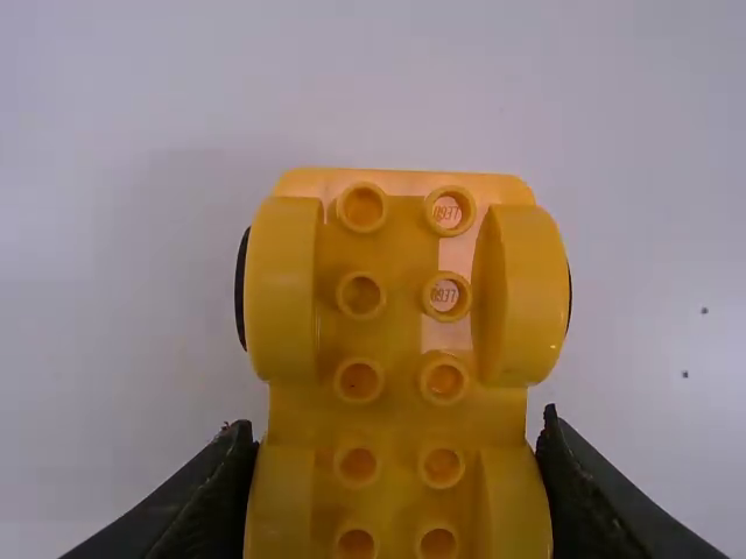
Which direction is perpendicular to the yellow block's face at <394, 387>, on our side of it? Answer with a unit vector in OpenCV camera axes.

(0.03, 0.02, -1.00)

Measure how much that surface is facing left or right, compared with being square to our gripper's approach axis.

4° right

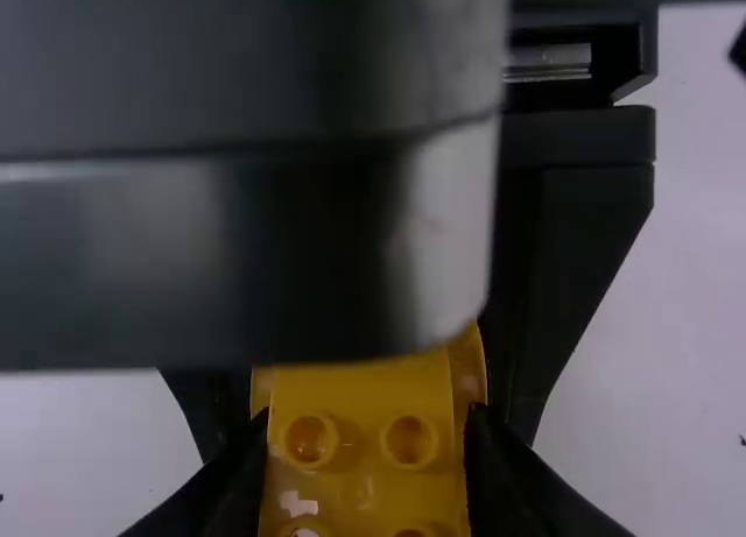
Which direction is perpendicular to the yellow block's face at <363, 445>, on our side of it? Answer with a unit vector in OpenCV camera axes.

(-0.05, -0.33, -0.94)

